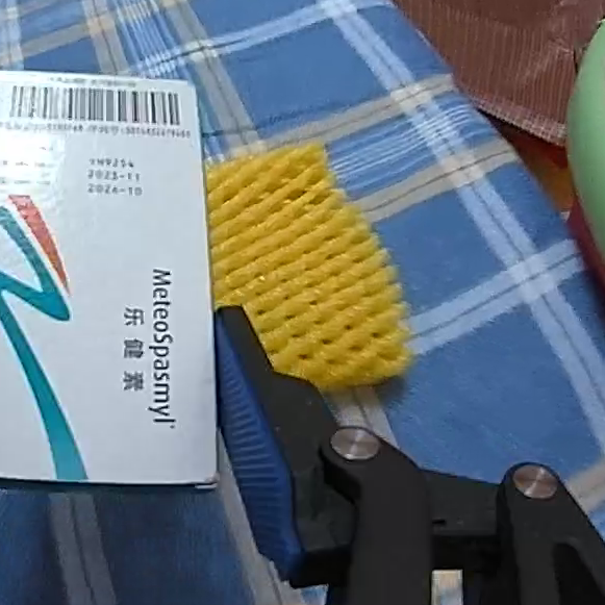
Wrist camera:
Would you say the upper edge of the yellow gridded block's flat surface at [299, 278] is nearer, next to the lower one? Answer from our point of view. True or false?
False.

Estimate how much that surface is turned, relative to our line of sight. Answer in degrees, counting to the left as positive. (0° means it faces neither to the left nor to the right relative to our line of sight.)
-2

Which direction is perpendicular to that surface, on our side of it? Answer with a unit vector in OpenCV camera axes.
x=0.04, y=-0.47, z=-0.88

